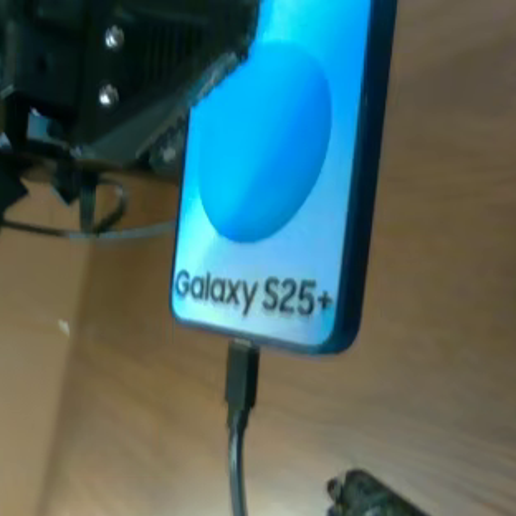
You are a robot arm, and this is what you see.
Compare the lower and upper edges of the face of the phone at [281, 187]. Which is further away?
upper
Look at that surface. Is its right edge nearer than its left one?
yes
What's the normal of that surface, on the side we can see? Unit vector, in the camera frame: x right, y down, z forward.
(-0.71, -0.12, -0.70)
